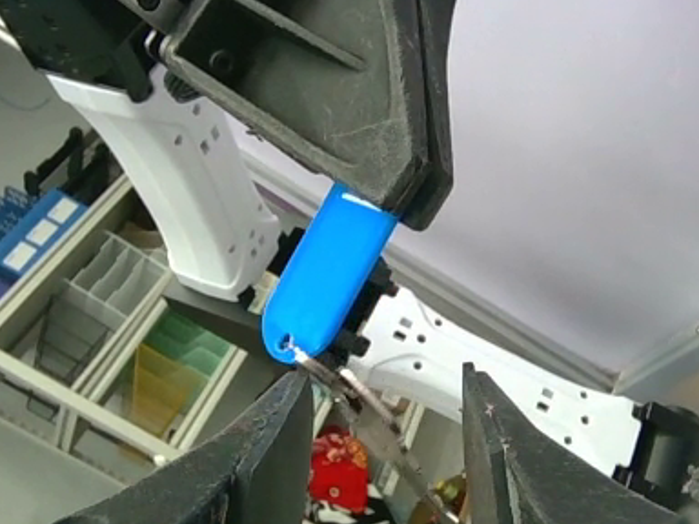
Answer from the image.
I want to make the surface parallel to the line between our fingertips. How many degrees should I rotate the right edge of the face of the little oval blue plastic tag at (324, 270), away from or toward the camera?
turn it 27° away from the camera

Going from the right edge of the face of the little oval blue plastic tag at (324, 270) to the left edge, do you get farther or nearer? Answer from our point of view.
farther

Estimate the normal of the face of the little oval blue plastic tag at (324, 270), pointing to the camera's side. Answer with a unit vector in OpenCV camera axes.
[-0.54, -0.37, -0.76]

